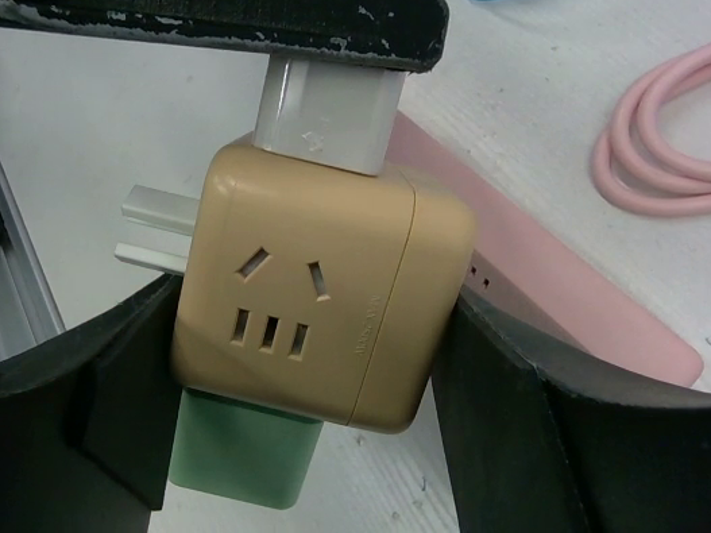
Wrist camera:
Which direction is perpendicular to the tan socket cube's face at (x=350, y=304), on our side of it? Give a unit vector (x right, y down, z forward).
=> [0.04, 0.28, -0.96]
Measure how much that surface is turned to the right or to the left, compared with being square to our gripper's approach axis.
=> left by 2 degrees
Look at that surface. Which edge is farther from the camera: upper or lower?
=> lower
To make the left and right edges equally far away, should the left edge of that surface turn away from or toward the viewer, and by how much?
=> turn it away from the viewer by 2 degrees
